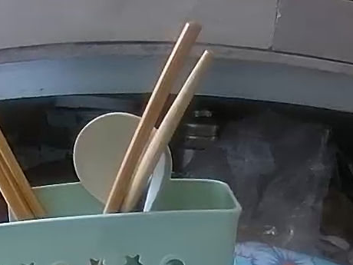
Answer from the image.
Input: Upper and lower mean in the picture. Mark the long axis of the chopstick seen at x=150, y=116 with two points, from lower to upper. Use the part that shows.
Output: x=110, y=215 and x=195, y=22
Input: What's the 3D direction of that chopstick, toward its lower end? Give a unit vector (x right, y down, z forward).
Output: [-0.39, 0.88, 0.27]
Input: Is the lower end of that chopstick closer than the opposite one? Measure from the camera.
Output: no
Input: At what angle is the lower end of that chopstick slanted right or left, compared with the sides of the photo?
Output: 24 degrees left
